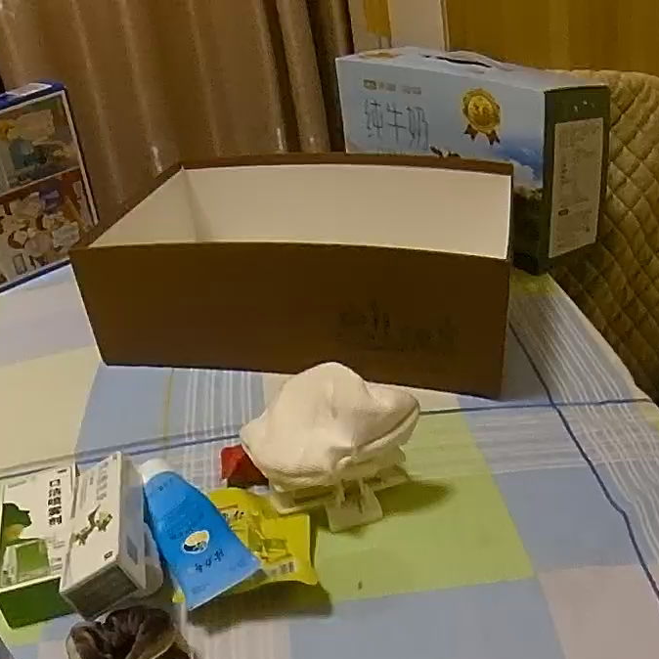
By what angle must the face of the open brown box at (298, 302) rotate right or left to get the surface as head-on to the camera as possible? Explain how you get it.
Normal (right, down, forward): x=-0.24, y=0.51, z=-0.83
Result: turn it right by 17 degrees
